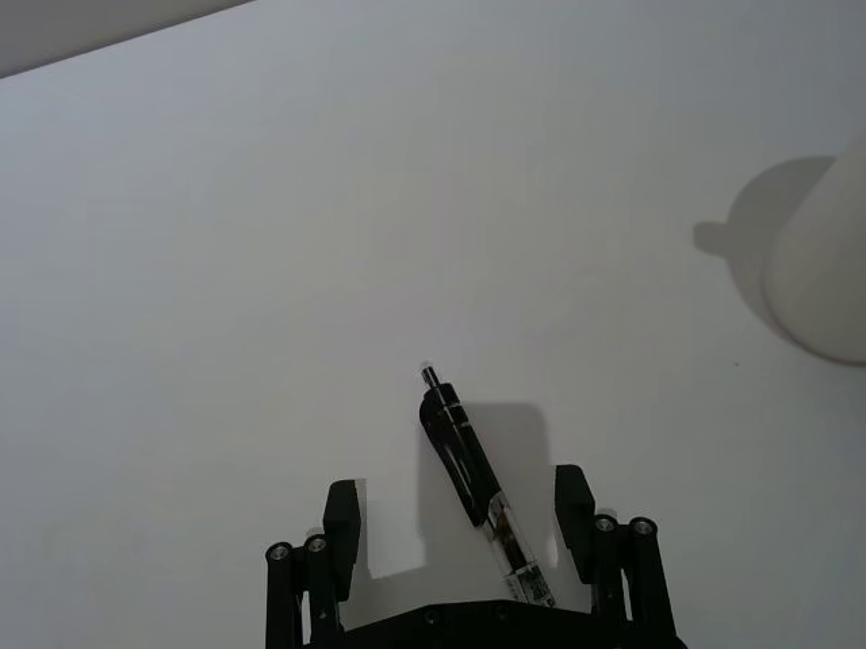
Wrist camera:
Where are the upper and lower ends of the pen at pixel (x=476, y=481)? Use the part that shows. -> (x=420, y=366) and (x=540, y=613)
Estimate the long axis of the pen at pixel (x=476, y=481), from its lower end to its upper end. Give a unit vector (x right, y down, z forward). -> (-0.43, -0.86, 0.27)
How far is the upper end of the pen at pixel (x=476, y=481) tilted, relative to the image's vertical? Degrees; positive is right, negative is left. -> -26
